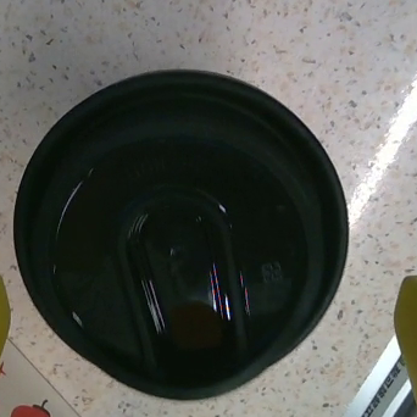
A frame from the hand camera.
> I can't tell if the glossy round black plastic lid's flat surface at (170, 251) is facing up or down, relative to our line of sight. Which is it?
Down.
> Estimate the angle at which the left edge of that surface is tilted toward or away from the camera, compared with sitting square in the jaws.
0 degrees.
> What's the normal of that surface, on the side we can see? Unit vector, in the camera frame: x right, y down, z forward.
x=0.01, y=0.31, z=-0.95
